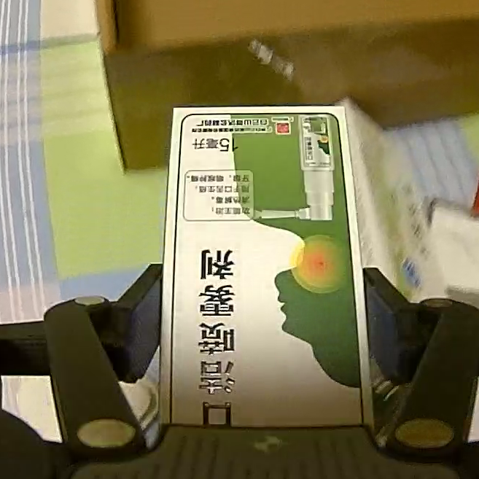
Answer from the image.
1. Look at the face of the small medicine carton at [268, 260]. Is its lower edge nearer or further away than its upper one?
nearer
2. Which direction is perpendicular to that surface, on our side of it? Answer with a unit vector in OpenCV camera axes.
[-0.02, -0.32, -0.95]
